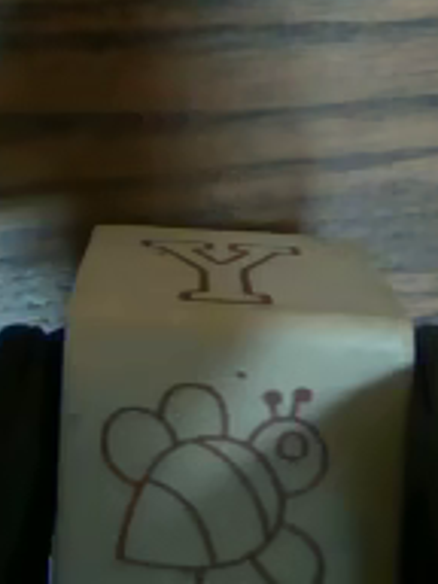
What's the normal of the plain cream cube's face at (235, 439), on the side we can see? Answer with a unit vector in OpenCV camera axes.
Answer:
(0.06, 0.20, -0.98)
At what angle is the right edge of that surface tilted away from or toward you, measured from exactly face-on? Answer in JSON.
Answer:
{"direction": "away", "degrees": 5}
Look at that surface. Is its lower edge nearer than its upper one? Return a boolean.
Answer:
false
